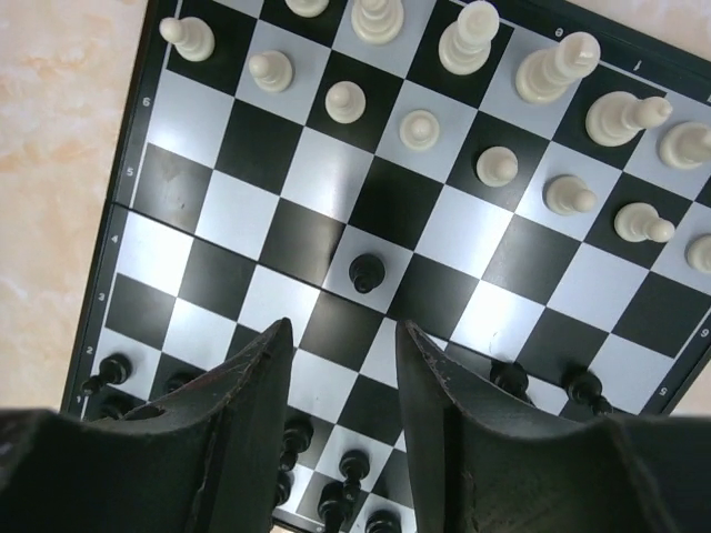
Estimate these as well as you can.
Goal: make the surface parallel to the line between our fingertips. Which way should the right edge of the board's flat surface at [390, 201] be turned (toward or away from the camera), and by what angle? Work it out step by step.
Normal (right, down, forward): [-0.10, 0.26, -0.96]
Line between the fingertips: [1.00, 0.01, 0.01]
Result: turn it away from the camera by 6 degrees
